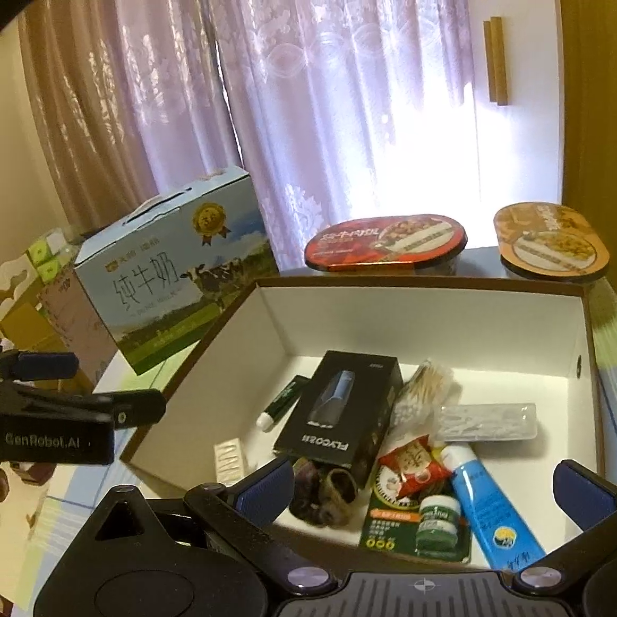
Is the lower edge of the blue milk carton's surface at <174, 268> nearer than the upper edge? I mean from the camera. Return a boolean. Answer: false
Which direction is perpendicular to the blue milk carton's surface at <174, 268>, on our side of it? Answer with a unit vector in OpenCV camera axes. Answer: [0.39, 0.43, -0.81]
